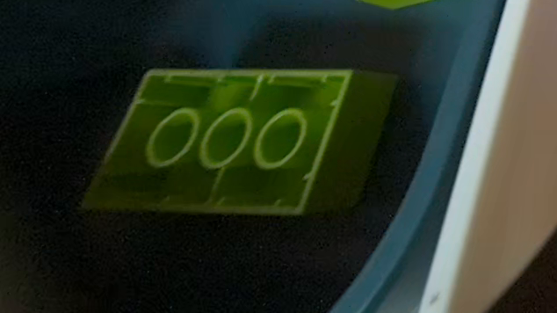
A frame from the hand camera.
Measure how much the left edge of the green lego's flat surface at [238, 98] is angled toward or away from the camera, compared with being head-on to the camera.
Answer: 47° away
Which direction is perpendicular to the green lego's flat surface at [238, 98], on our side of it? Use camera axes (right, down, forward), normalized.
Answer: [-0.69, -0.12, -0.72]
